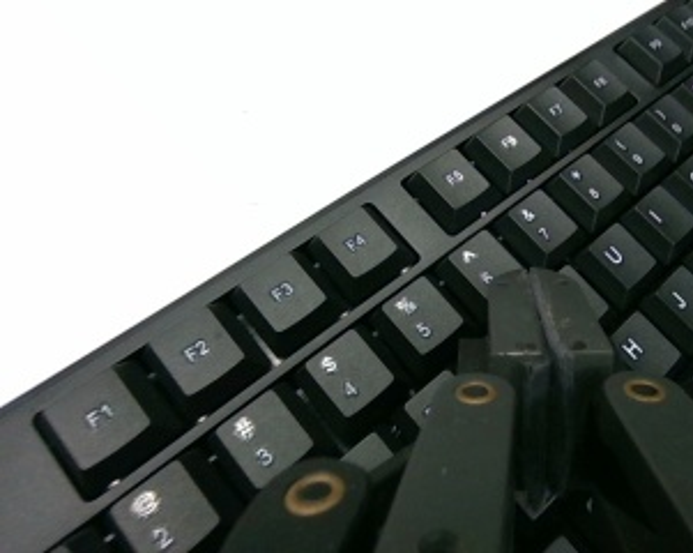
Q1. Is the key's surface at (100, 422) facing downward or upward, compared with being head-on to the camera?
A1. upward

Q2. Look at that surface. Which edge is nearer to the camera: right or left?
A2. the right edge

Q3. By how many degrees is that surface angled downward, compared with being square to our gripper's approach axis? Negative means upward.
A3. -44

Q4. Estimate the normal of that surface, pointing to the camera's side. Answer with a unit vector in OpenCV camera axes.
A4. [-0.11, -0.43, -0.89]

